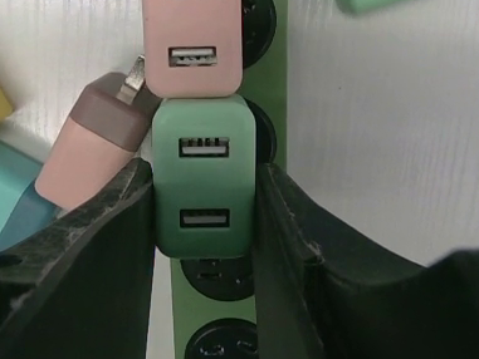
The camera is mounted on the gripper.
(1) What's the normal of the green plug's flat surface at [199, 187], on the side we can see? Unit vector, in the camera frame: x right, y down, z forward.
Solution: x=0.06, y=0.26, z=-0.96
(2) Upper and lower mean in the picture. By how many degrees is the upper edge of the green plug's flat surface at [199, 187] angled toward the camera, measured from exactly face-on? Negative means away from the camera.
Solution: 16
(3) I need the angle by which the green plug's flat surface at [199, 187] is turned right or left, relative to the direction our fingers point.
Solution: 0°.
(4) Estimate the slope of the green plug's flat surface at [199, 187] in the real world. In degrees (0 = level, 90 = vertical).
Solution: 3°.
